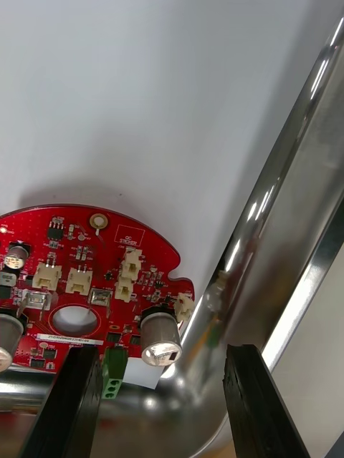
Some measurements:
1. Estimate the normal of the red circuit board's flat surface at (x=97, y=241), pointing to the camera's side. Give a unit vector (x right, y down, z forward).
x=0.13, y=0.52, z=-0.84
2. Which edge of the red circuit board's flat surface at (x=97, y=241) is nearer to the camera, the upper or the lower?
Upper.
